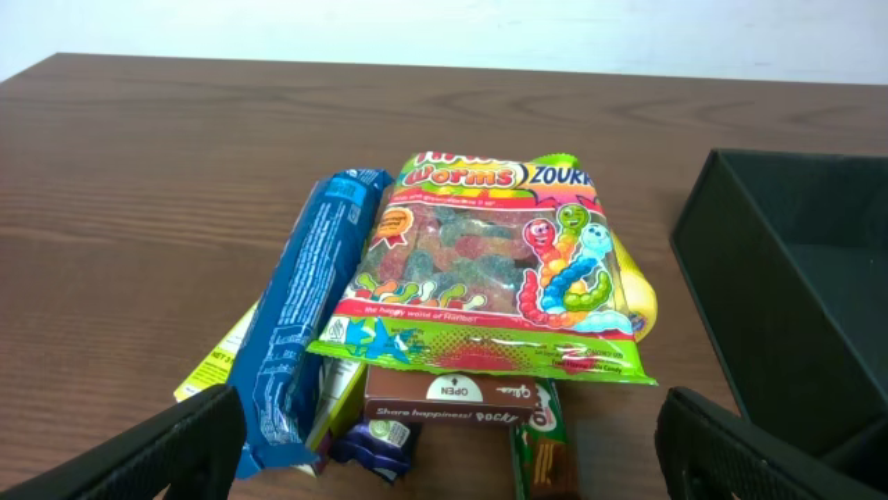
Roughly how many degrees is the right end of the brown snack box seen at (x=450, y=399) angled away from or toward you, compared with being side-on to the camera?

4 degrees away from me

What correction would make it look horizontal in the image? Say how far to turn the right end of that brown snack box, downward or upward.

turn it 3 degrees upward

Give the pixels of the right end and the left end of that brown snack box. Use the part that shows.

(x=537, y=404) and (x=364, y=394)

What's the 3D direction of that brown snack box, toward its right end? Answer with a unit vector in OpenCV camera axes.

x=1.00, y=0.07, z=0.03

